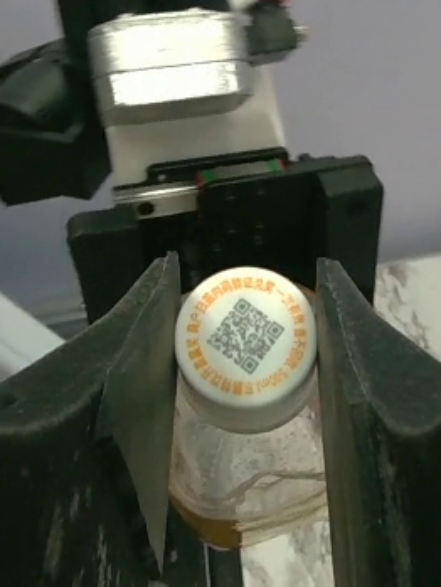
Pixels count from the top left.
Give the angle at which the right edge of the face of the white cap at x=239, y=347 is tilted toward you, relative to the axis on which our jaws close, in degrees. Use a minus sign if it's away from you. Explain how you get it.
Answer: Normal (right, down, forward): [-0.15, -0.43, -0.89]
Line between the fingertips: [0.99, -0.01, -0.10]
Result: 3
